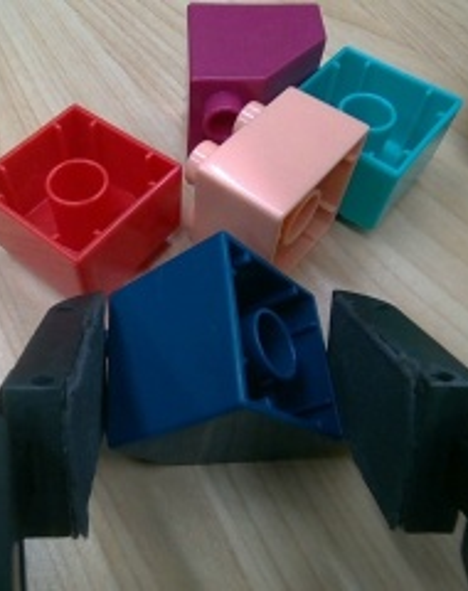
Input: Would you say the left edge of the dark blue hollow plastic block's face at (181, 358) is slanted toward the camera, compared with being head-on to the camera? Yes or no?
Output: no
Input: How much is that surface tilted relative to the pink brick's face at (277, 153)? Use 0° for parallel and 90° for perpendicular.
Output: 45°
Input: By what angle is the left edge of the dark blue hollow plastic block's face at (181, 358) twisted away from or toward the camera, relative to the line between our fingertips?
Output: 45° away
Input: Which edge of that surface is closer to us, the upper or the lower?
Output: lower
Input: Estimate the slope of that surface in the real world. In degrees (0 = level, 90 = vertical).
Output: 45°
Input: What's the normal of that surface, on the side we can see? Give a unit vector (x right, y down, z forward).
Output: x=-0.62, y=-0.27, z=-0.74
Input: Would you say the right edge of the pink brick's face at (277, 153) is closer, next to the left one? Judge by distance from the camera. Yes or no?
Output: no
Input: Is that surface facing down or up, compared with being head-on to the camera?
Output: up
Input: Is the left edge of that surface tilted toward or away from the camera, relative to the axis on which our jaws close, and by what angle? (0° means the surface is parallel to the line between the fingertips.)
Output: 0°
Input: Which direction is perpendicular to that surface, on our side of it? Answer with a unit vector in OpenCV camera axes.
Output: x=0.10, y=-0.48, z=-0.87
